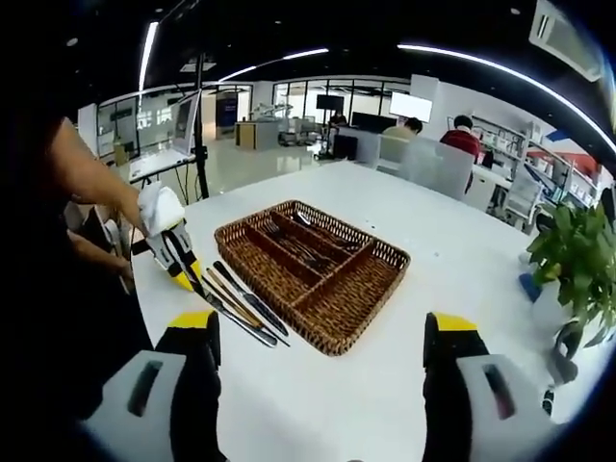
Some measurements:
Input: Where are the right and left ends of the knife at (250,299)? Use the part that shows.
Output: (290,332) and (214,262)
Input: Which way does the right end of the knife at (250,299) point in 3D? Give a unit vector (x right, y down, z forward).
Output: (0.76, 0.39, -0.51)
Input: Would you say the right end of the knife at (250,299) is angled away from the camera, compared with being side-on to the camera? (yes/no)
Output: No
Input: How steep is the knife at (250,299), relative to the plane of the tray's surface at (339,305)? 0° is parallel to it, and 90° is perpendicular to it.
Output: 0 deg
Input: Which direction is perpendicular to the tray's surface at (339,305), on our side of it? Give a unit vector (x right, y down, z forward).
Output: (0.04, -0.82, -0.57)
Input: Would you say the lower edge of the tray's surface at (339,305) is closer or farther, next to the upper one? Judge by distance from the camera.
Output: Closer
